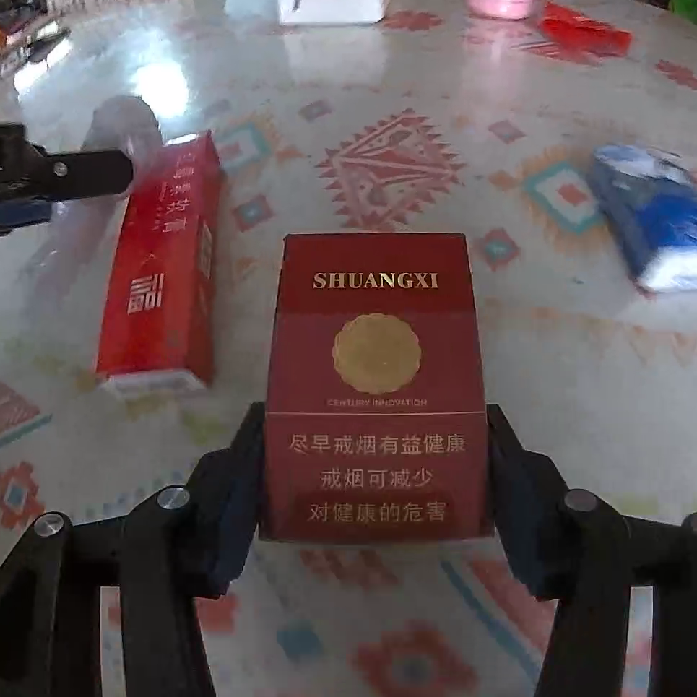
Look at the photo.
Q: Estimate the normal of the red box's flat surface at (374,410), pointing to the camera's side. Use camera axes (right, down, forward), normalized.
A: (-0.07, -0.30, -0.95)
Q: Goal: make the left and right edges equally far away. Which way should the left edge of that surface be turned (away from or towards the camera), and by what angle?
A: turn it towards the camera by 1 degree
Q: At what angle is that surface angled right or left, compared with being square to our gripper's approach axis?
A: left by 2 degrees
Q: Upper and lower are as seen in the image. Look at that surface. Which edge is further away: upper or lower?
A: the upper edge
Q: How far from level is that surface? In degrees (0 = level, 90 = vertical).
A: 10 degrees
